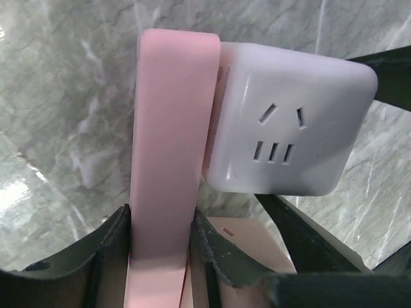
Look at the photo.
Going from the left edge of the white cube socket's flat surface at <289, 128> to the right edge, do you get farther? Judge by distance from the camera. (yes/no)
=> Yes.
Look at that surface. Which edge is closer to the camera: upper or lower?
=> Upper.
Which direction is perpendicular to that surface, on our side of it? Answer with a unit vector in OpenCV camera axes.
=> [0.25, 0.38, -0.89]
